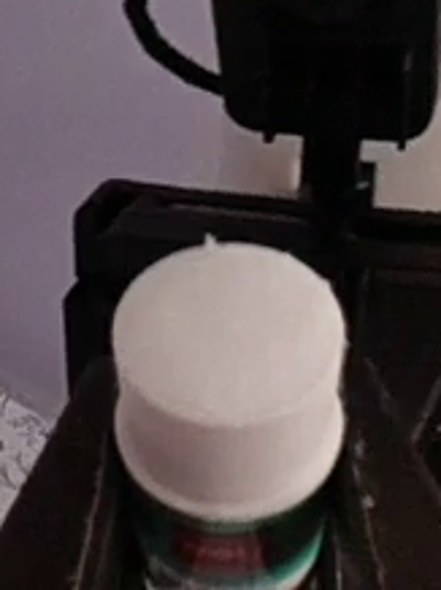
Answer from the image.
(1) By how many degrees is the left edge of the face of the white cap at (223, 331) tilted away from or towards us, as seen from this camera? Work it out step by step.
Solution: Normal (right, down, forward): (-0.09, -0.49, -0.87)
Result: Away from us by 6°
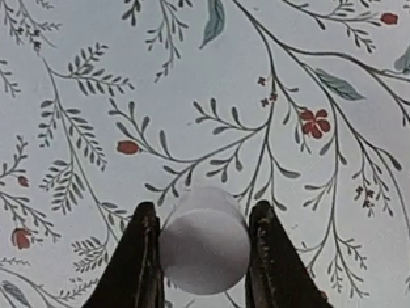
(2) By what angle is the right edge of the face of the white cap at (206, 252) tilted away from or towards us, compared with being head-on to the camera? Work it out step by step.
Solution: Normal (right, down, forward): (-0.03, 0.30, -0.95)
Result: Towards us by 2°
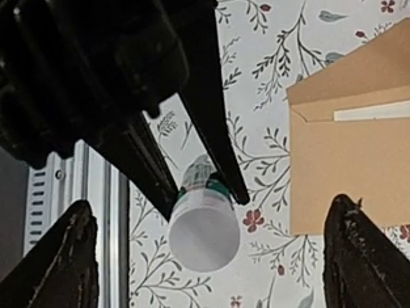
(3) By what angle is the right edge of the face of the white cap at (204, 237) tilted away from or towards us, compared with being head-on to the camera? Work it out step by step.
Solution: Normal (right, down, forward): (-0.09, 0.17, -0.98)
Result: Towards us by 5°
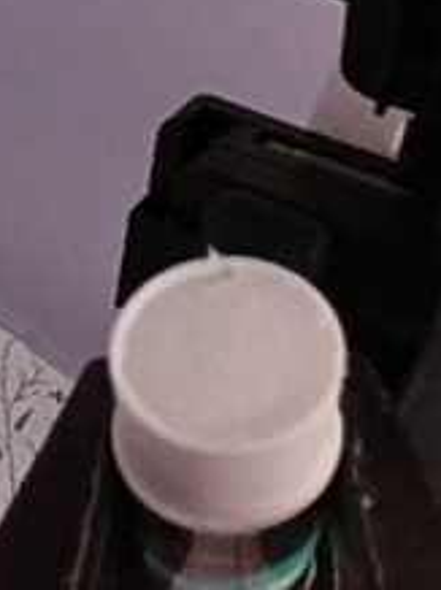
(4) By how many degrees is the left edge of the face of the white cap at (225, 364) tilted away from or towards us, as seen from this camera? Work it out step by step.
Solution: Normal (right, down, forward): (-0.08, -0.32, -0.94)
Result: Away from us by 4°
